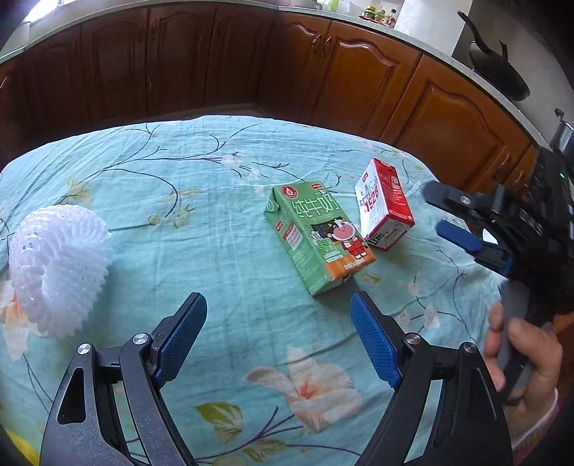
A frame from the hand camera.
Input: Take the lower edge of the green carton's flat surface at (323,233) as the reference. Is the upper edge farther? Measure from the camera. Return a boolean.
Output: true
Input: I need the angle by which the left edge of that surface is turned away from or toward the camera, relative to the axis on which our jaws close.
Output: 12° toward
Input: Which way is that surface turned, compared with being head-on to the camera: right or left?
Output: right
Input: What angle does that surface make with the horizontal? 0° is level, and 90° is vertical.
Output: 2°
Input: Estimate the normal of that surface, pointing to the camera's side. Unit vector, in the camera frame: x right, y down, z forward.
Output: x=0.26, y=-0.55, z=-0.79
